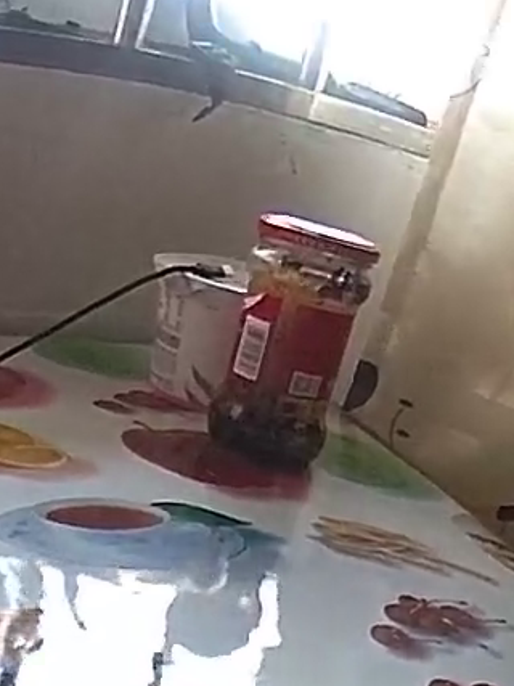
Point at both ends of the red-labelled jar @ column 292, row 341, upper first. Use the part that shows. column 326, row 224 and column 258, row 460
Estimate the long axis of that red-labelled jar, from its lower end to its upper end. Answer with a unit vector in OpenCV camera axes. (0.26, -0.95, -0.19)
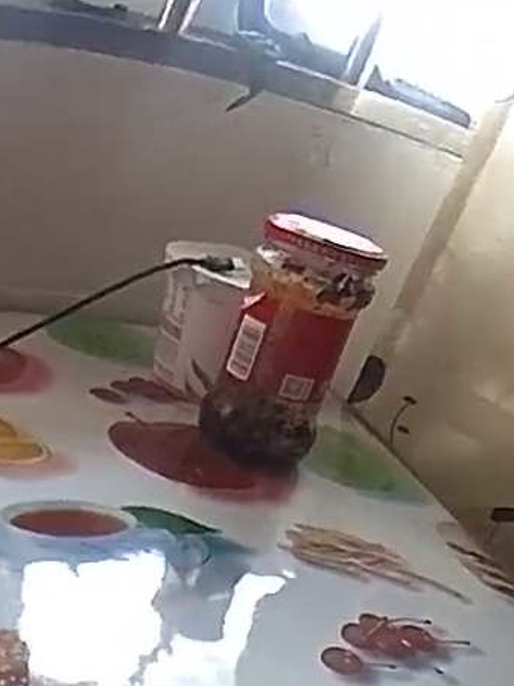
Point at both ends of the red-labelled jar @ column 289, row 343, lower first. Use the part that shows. column 242, row 461 and column 338, row 226
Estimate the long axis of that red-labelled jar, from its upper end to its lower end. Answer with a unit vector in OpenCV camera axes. (-0.33, 0.91, 0.24)
